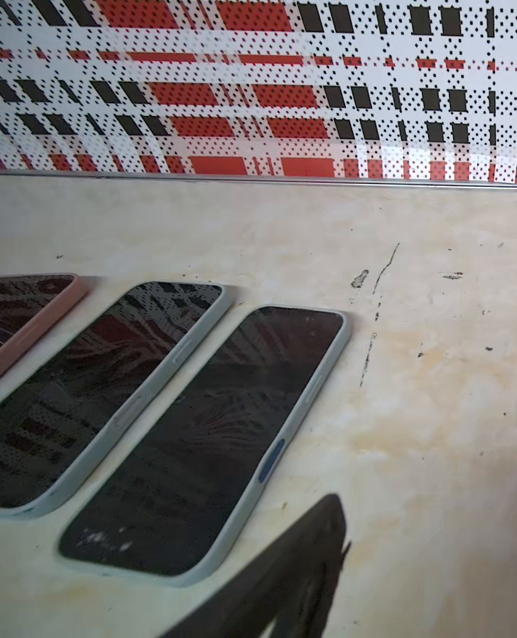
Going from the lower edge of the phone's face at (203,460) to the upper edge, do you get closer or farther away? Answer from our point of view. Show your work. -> Normal (right, down, forward): (-0.40, -0.68, -0.61)
Result: Farther away.
